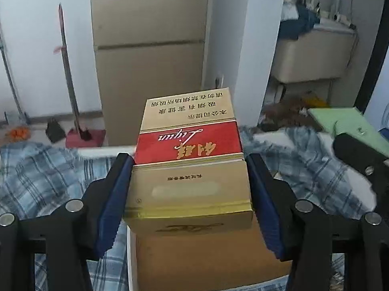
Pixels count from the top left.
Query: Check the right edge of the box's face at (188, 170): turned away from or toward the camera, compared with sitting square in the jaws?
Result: toward the camera
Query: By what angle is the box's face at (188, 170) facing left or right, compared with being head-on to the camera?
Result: left by 12°
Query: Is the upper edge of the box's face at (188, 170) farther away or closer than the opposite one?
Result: farther away
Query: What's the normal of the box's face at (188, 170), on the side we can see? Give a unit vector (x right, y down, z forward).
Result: [-0.16, -0.63, -0.76]
